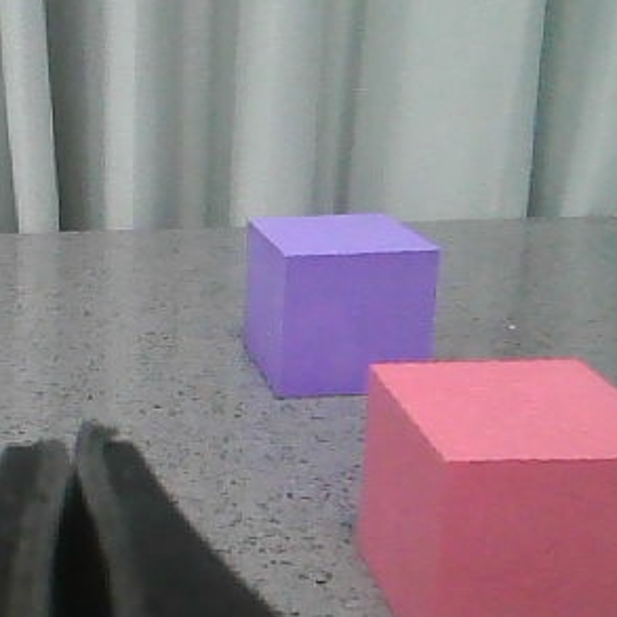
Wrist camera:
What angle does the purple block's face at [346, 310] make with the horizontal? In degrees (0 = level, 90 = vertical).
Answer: 90°.
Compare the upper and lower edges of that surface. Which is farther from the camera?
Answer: The lower edge.
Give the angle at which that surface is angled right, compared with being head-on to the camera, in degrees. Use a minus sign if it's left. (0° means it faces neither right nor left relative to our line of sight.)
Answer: 19
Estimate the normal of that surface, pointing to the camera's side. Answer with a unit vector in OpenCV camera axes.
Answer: x=0.28, y=0.33, z=-0.90
